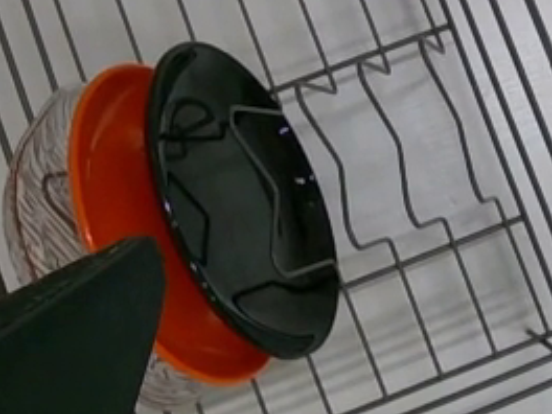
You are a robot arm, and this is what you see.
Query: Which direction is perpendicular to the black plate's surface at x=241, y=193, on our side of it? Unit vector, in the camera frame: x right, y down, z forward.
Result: [0.78, -0.28, -0.56]
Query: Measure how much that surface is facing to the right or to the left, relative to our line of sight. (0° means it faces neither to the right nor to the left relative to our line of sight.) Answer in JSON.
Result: {"direction": "right", "degrees": 52}
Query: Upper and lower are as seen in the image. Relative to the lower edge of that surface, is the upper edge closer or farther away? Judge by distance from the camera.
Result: Farther away
